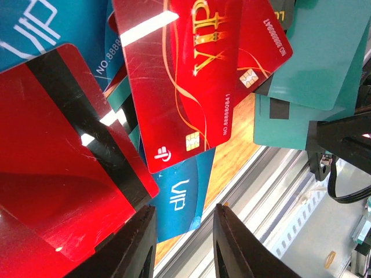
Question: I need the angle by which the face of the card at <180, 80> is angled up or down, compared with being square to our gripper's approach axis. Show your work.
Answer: Normal (right, down, forward): (0.47, 0.51, -0.72)
Fingers: (0.01, -0.44, 0.90)
Result: 9° down

